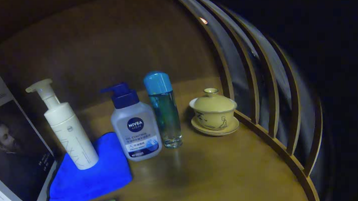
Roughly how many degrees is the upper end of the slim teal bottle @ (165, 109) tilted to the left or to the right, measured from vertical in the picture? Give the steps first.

Ends: upper (151, 71); lower (174, 148)
Result: 17 degrees left

